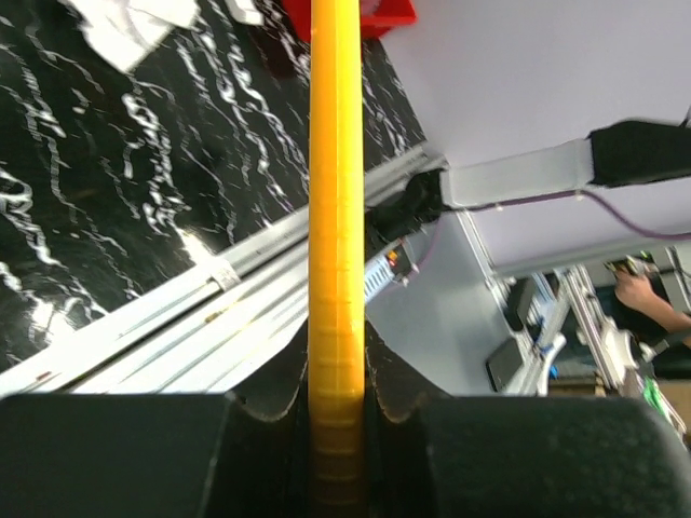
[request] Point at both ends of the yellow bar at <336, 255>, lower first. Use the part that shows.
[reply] <338, 504> and <335, 0>
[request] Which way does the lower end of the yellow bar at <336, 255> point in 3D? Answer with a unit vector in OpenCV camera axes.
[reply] [0.01, 1.00, -0.09]
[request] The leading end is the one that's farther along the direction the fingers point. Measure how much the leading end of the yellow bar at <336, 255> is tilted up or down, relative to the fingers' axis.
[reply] 36° up
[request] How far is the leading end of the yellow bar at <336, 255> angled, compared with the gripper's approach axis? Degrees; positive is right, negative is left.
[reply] -2
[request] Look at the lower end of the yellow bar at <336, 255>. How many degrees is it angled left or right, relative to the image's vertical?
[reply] 0°
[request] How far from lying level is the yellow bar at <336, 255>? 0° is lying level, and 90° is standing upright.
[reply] 8°
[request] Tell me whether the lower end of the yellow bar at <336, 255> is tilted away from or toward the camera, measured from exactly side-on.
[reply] Toward
